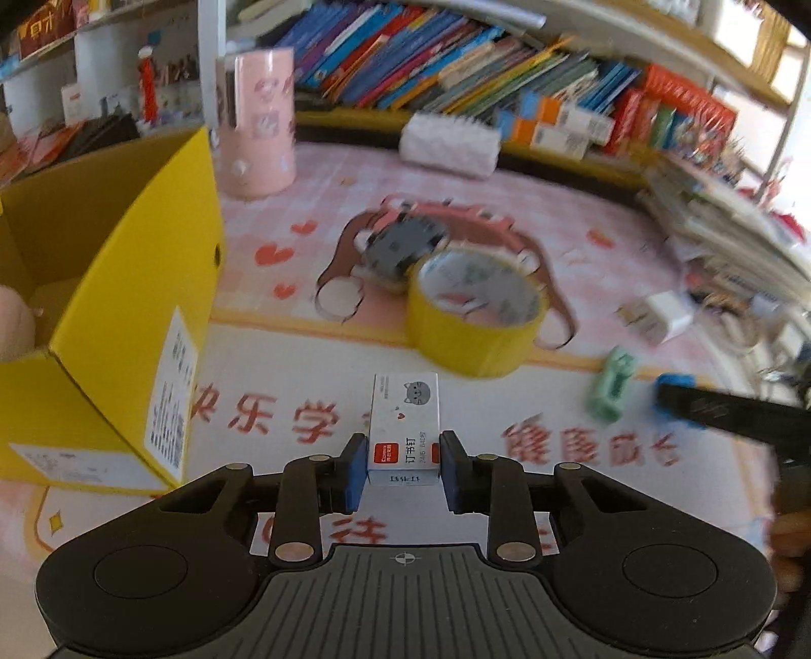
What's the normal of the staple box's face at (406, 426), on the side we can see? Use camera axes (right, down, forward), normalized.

x=-0.03, y=-0.76, z=-0.64

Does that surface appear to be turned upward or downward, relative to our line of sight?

Up

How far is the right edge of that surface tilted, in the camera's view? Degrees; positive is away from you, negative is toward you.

-2

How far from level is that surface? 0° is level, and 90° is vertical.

10°

